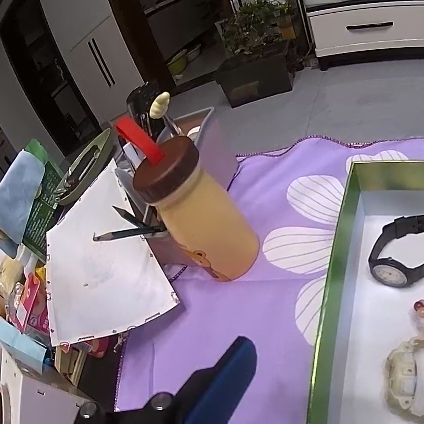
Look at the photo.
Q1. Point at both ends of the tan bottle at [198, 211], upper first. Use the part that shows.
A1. [153, 150] and [247, 270]

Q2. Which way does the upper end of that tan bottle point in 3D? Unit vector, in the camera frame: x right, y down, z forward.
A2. [-0.52, -0.65, -0.55]

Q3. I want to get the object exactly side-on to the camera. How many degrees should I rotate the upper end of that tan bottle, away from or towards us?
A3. turn it 34 degrees away from us

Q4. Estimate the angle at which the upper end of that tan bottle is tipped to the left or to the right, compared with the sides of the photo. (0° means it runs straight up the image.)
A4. 38 degrees left

